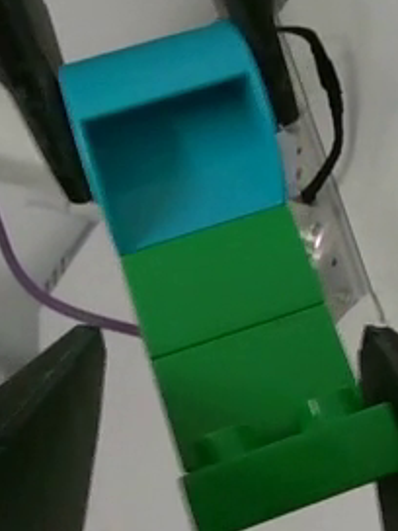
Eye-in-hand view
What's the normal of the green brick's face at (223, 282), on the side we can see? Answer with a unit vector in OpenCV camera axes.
(-0.06, -0.33, -0.94)

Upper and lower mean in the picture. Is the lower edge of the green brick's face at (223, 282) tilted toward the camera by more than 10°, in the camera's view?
yes

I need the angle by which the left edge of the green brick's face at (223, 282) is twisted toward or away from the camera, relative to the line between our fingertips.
1° away from the camera

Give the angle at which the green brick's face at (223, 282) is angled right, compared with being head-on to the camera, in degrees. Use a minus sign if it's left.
-2

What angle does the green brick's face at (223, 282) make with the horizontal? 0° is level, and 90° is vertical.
56°

